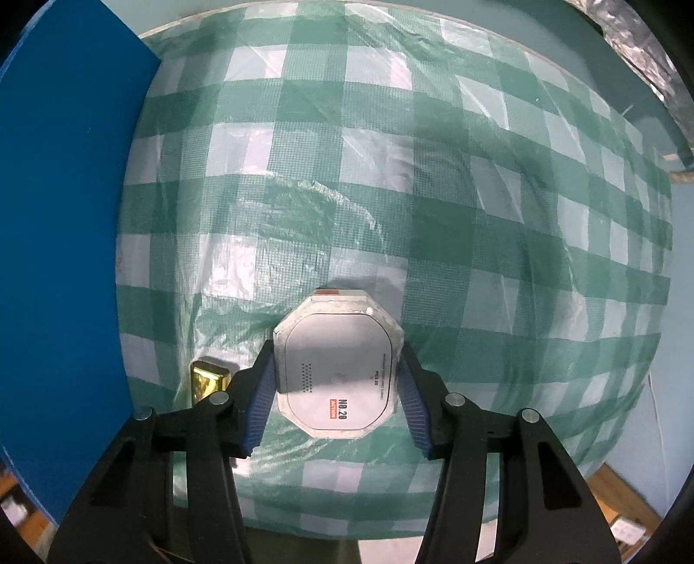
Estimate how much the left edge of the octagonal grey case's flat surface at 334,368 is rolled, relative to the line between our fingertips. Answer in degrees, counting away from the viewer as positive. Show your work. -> Normal (right, down, forward): x=0.02, y=0.05, z=-1.00
Line between the fingertips: x=1.00, y=0.00, z=0.04
Result: 1
